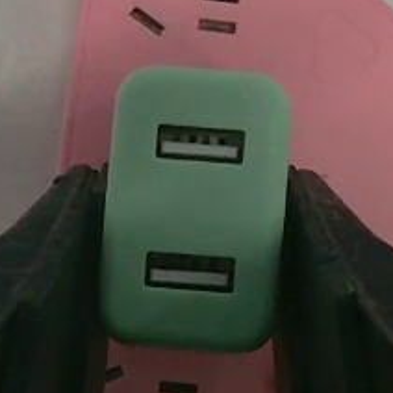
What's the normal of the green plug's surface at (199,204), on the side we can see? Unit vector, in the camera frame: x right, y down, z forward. (-0.02, 0.01, -1.00)
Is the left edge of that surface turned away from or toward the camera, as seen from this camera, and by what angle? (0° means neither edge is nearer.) 1° away
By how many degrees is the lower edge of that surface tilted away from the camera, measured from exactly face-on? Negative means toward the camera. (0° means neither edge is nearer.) 1
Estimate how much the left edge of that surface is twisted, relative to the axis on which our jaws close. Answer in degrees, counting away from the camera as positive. 1
